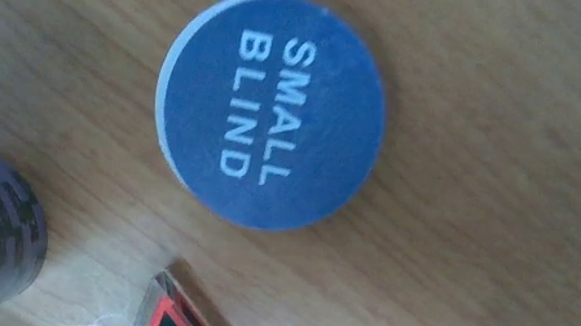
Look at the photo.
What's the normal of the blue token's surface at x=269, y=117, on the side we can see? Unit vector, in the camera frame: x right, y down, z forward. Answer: x=-0.05, y=0.00, z=-1.00
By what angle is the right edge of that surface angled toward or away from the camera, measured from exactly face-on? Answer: 5° toward
